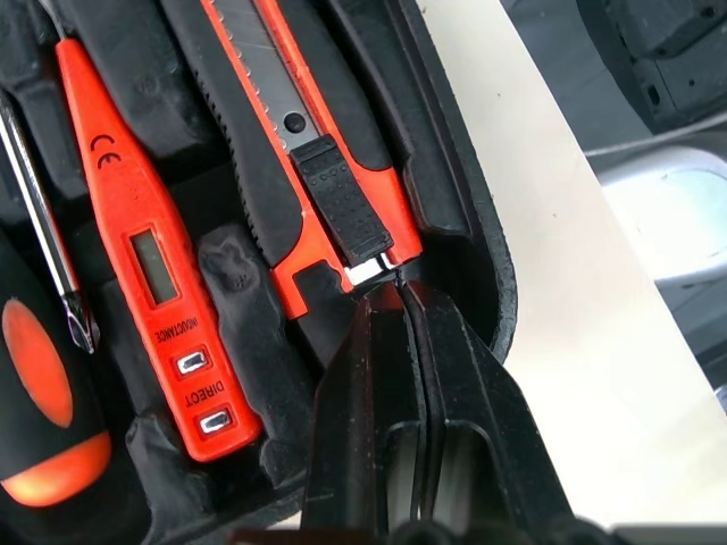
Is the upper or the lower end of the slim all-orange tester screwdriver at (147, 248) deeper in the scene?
The upper end.
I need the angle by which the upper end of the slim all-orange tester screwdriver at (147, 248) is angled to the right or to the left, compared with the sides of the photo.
To the left by 22 deg.
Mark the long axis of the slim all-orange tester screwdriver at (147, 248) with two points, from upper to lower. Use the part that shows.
(49, 0) and (229, 452)
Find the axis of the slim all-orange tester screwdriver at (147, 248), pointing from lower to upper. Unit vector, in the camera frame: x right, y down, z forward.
(-0.40, -0.91, 0.09)
